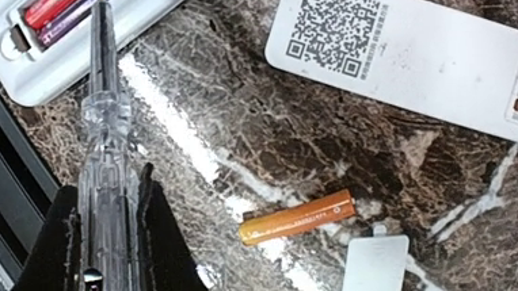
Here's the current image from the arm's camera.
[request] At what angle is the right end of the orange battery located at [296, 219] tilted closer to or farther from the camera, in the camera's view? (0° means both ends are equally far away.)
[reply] Closer by 7 degrees
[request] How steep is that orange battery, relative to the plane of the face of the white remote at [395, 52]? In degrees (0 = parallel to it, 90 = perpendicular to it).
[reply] 1 degree
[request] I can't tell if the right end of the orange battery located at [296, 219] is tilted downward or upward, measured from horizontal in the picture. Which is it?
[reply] Up
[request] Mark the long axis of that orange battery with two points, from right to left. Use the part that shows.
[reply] [353, 200] and [240, 236]
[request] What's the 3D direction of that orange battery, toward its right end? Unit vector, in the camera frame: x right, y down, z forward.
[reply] (0.94, -0.31, -0.15)
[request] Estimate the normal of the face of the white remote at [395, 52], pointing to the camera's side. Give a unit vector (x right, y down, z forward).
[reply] (-0.10, 0.22, -0.97)
